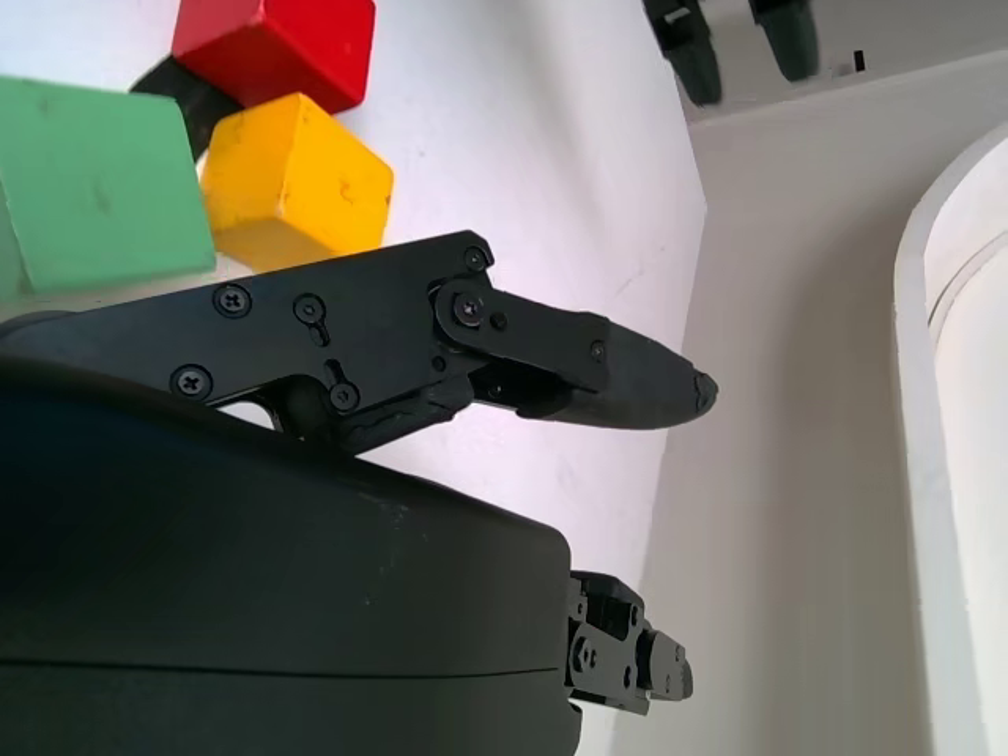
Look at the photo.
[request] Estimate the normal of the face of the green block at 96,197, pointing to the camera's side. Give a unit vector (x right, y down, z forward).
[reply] x=0.88, y=-0.01, z=-0.48
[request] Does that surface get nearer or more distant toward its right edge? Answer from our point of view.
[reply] more distant
